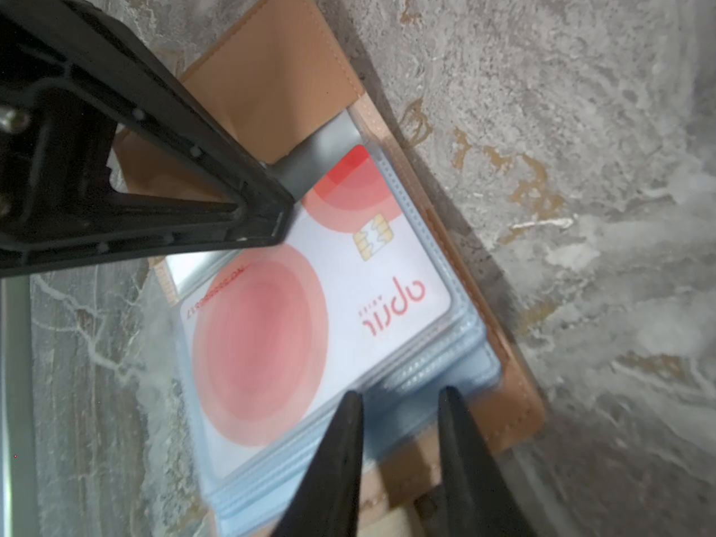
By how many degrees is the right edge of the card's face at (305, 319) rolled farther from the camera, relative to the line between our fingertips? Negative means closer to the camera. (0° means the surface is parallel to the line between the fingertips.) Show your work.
Normal (right, down, forward): (-0.52, -0.10, -0.85)
Line between the fingertips: (0.99, 0.01, -0.11)
Result: -25
